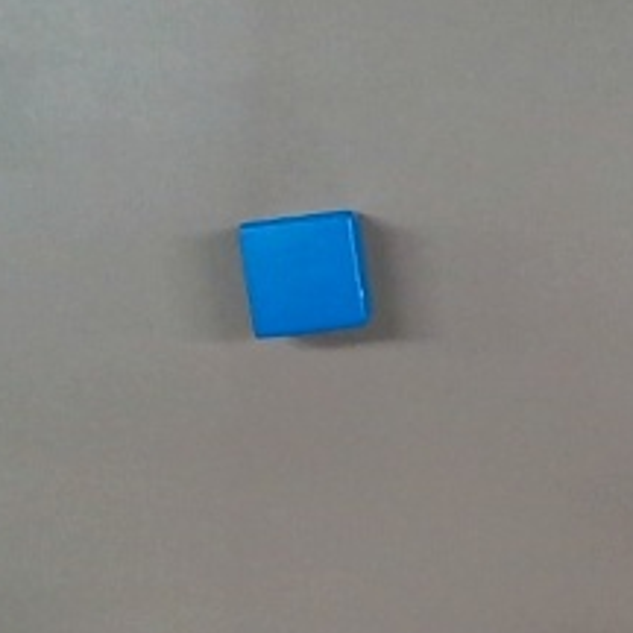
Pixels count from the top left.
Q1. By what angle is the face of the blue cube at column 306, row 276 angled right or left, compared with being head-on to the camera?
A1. 7 degrees left.

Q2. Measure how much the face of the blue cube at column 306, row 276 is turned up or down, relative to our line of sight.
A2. 3 degrees down.

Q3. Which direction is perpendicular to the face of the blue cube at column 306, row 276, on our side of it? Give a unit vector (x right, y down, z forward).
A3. [-0.12, 0.09, -0.99]

